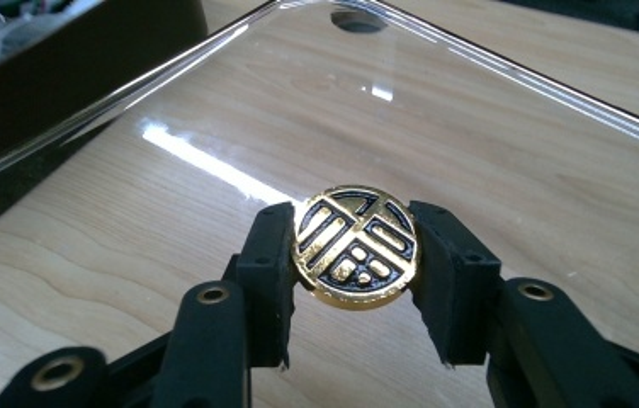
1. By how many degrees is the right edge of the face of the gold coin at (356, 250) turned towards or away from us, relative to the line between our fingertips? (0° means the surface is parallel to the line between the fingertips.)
3 degrees towards.
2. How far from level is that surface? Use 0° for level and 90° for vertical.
4 degrees.
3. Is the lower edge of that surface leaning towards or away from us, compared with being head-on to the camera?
Towards.
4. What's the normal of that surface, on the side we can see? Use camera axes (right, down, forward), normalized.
(-0.05, -0.53, -0.85)
